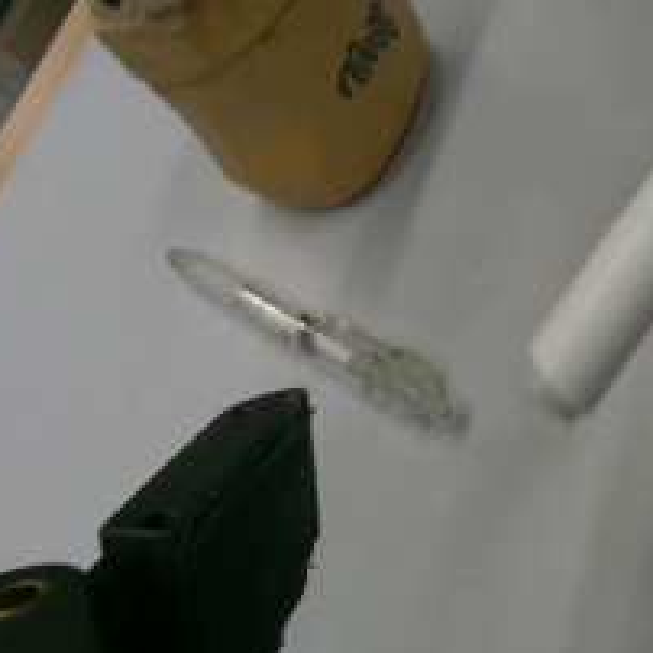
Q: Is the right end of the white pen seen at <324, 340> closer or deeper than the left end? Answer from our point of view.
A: Closer.
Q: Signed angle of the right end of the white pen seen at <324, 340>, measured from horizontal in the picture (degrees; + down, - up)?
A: 28
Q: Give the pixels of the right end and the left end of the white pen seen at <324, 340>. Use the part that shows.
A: <466, 414> and <167, 257>
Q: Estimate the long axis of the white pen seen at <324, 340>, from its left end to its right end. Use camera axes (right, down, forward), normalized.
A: x=0.63, y=0.32, z=-0.71
